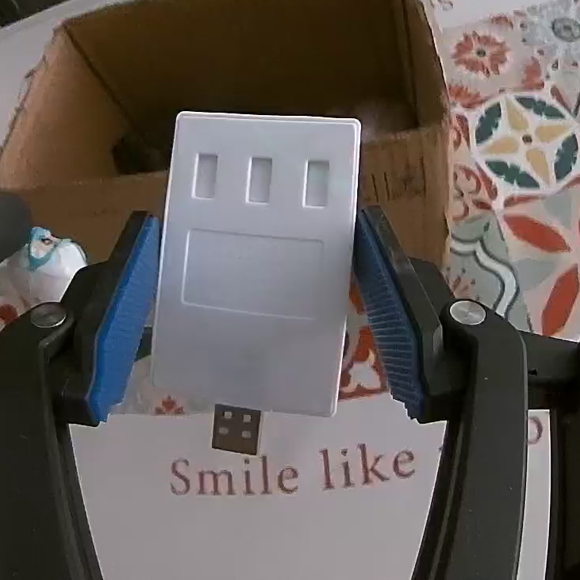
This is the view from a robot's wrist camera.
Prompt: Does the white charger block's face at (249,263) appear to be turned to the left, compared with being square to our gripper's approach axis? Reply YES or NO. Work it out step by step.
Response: Normal (right, down, forward): (-0.06, 0.10, -0.99)
Fingers: (-0.07, -0.61, 0.79)
Result: YES

